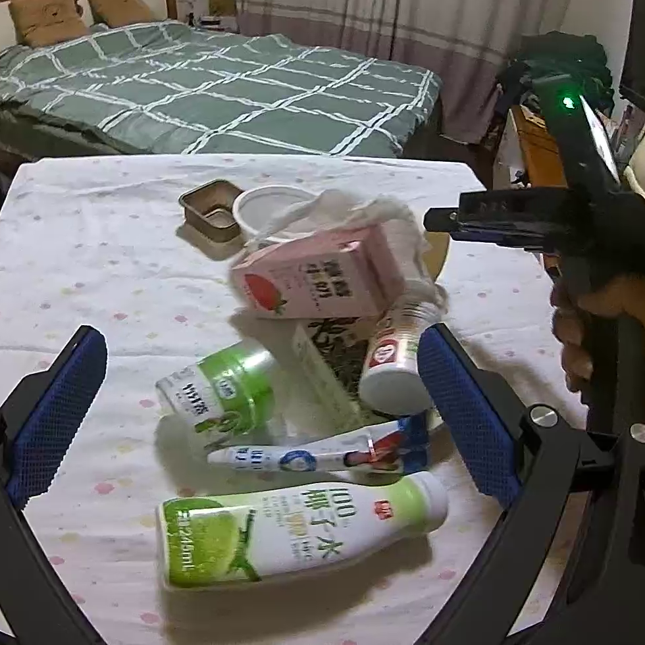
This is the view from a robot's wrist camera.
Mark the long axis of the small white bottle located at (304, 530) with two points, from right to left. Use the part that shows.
(445, 491) and (159, 545)
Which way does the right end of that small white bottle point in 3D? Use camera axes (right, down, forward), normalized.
(0.90, -0.02, 0.43)
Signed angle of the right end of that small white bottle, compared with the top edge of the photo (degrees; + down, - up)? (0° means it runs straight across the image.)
-11
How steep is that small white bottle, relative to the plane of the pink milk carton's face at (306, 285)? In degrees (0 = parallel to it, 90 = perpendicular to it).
48 degrees
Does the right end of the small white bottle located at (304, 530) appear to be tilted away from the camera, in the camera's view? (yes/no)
yes
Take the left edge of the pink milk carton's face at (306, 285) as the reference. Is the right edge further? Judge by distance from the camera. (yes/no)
no
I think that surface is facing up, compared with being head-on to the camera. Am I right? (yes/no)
no
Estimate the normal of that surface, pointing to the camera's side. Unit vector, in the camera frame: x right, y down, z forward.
(-0.53, 0.60, -0.60)
